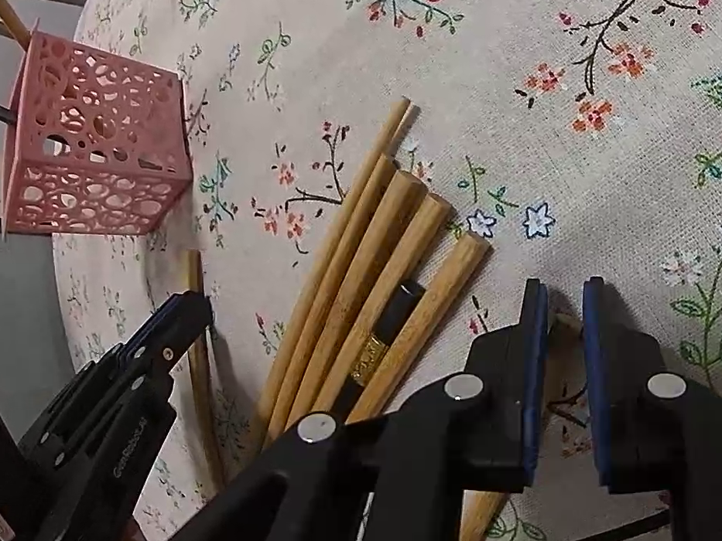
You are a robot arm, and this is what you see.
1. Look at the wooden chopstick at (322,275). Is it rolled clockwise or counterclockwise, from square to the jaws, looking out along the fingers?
CW
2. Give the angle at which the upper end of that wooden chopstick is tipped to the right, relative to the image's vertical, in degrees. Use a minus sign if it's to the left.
25
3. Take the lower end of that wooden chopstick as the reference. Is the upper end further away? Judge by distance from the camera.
No
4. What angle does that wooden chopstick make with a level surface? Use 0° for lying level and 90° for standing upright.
1°
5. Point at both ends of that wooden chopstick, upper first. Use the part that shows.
(415,104) and (249,453)
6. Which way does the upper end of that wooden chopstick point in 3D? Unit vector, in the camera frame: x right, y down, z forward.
[0.44, -0.79, -0.44]
